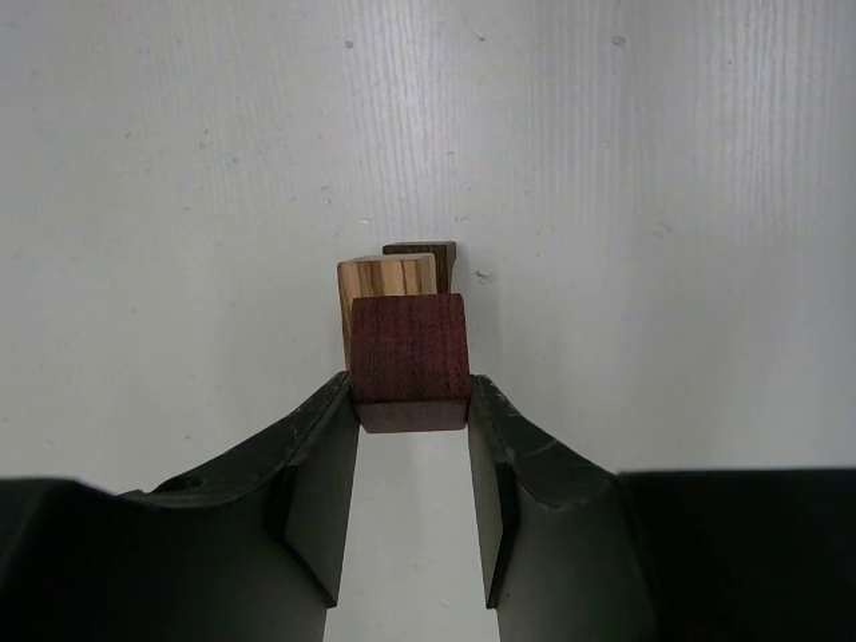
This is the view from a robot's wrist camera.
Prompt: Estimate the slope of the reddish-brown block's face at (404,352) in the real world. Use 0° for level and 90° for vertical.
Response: 35 deg

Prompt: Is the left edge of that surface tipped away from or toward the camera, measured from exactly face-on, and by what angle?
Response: 3 deg away

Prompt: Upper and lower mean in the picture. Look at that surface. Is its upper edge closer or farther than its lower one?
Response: Farther

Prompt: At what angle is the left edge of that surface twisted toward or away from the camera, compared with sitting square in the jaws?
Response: 0 deg

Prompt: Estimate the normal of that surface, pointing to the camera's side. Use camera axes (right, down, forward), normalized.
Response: (-0.01, -0.38, -0.92)

